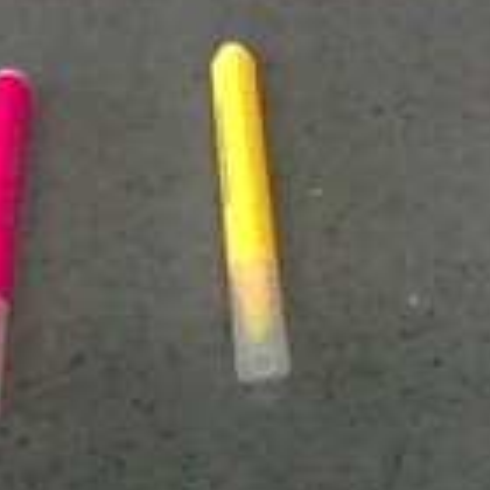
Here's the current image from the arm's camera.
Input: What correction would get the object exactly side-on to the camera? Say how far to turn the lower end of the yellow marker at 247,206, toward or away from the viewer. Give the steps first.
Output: Ends: lower 262,380; upper 233,43
Axis, upper to lower (right, down, forward): [0.07, 0.76, -0.64]
Result: Turn it away from the viewer by 42°
